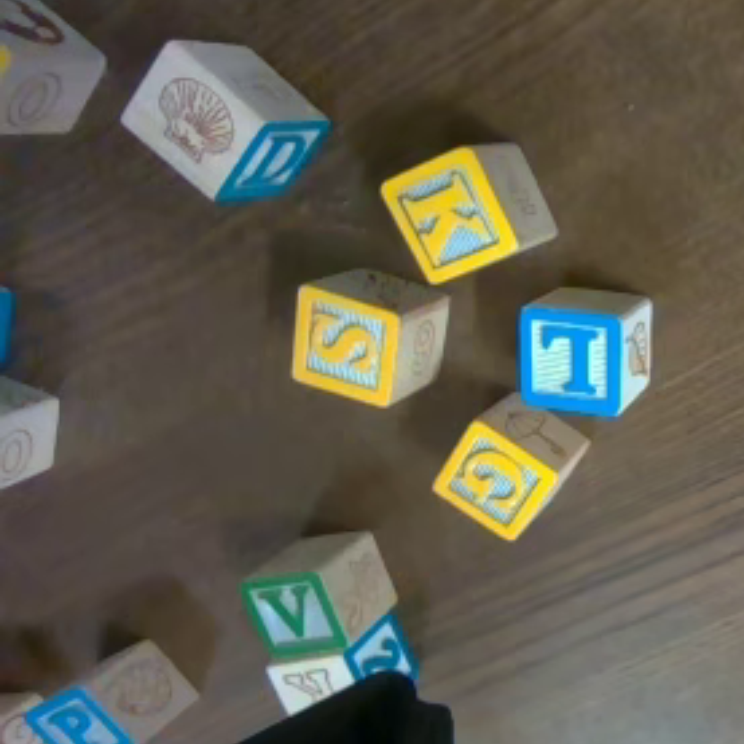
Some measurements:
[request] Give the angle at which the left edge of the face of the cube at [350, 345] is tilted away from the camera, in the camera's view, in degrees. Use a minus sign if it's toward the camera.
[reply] 34
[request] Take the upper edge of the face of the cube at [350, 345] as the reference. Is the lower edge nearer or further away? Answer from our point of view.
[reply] further away
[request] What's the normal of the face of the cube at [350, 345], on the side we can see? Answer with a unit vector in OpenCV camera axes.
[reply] [-0.53, 0.29, -0.80]
